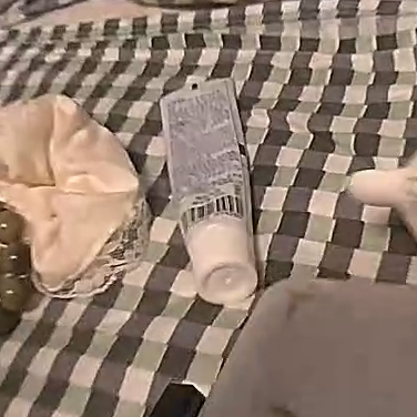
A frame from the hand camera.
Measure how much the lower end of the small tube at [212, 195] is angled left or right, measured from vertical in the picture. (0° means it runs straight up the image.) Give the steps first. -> Ends: lower [233, 306]; upper [194, 83]
Result: 10° right
